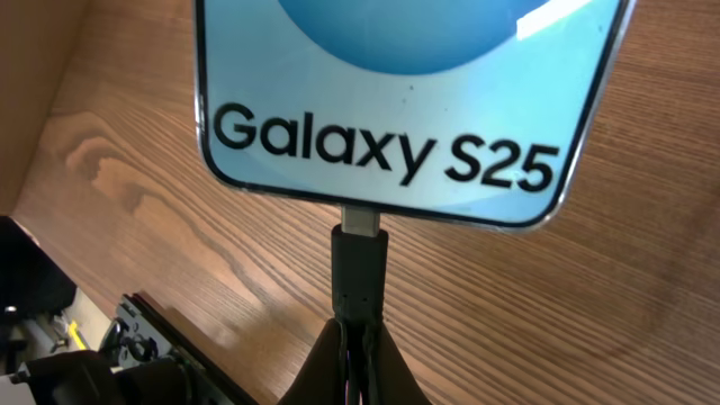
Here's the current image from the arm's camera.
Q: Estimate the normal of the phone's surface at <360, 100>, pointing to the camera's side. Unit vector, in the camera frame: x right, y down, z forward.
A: (-0.09, 0.37, -0.92)
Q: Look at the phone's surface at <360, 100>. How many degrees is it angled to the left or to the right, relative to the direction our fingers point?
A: Left by 5 degrees.
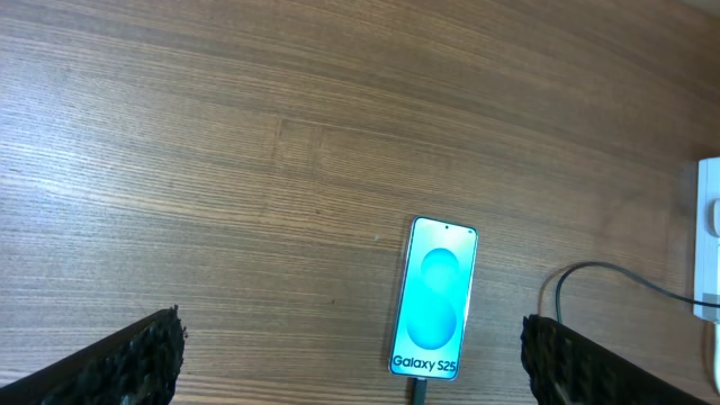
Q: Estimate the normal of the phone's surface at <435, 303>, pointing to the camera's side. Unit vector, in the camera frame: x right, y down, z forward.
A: (0.24, -0.10, -0.97)
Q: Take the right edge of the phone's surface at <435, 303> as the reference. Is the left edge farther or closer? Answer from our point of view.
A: Closer.
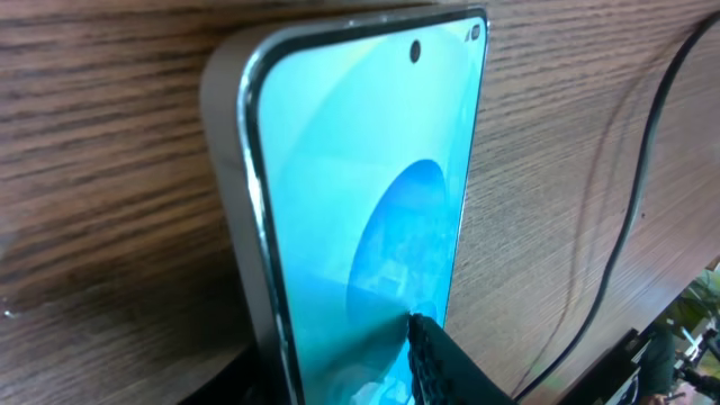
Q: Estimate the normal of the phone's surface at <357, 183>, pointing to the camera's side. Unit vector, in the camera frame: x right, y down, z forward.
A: (0.67, 0.33, -0.67)
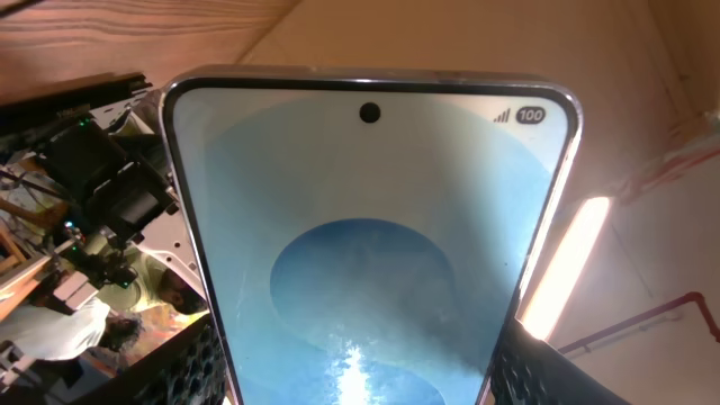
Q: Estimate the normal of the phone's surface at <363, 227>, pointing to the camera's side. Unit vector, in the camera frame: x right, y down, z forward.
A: (-0.02, 0.46, -0.89)
